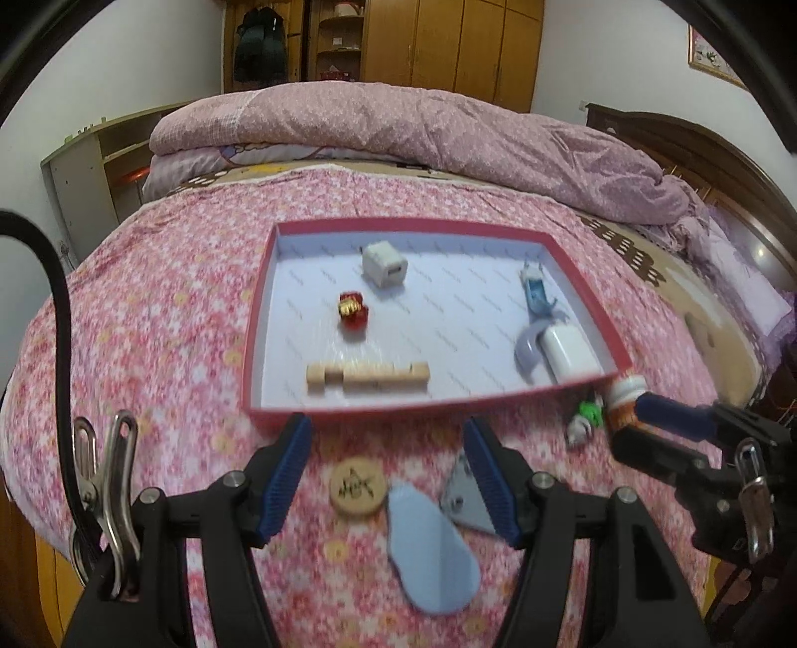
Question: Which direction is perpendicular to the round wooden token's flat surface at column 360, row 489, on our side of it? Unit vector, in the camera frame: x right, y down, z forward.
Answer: x=0.15, y=-0.59, z=-0.79

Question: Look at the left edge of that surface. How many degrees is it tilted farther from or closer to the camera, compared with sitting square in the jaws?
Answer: Closer by 6 degrees

